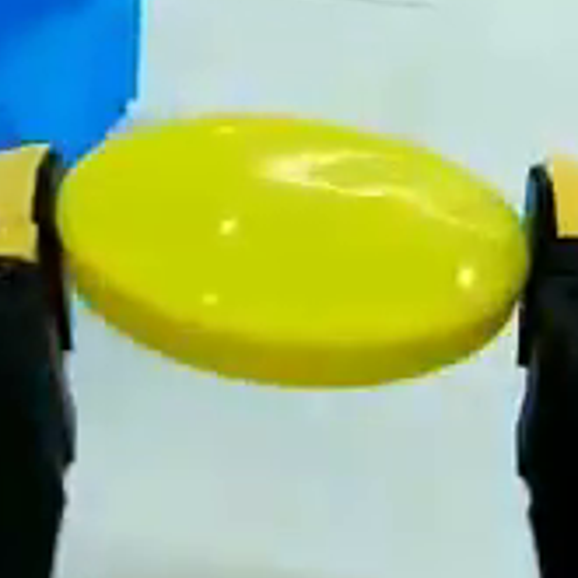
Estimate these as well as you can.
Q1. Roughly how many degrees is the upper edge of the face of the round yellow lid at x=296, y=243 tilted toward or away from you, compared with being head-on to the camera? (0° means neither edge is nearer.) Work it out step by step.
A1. Normal (right, down, forward): (0.05, -0.71, -0.70)
Result: 49° away

